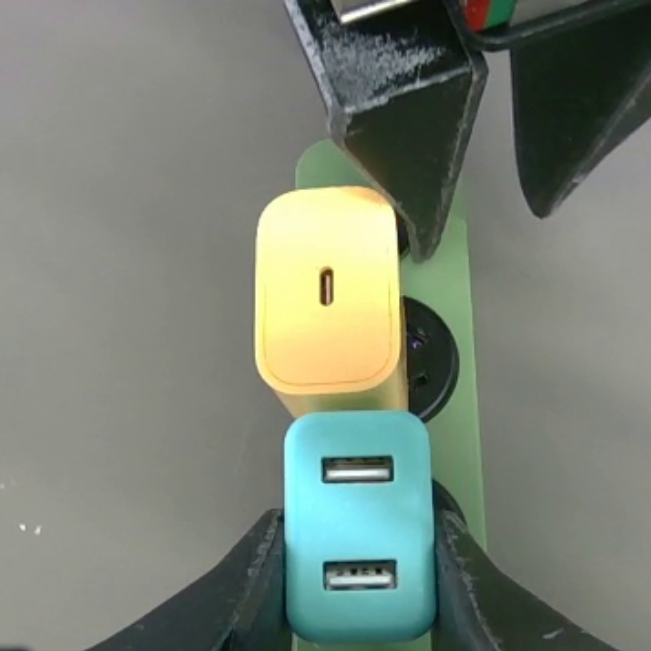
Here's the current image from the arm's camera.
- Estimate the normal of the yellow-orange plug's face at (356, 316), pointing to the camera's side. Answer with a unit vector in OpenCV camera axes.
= x=-0.11, y=-0.35, z=-0.93
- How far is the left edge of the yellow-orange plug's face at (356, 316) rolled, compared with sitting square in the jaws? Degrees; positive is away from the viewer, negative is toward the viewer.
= 2
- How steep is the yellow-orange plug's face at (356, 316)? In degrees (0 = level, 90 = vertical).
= 4°.
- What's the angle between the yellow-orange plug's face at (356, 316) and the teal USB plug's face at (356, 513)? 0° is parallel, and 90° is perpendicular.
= 4°.
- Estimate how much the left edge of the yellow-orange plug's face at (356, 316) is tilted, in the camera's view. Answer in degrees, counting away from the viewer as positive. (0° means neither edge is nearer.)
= 4
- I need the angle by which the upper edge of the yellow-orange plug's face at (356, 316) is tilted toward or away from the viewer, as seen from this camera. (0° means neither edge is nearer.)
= Away from the viewer by 21°.
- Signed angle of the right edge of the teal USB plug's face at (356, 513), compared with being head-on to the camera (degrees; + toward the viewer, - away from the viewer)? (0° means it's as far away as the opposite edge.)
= 1
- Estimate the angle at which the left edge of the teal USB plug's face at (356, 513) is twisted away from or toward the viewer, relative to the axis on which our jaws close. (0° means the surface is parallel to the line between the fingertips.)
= 0°.
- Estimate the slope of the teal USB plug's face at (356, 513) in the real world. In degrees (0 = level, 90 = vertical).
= 7°.
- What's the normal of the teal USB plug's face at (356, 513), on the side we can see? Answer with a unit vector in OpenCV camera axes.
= x=-0.06, y=-0.39, z=-0.92
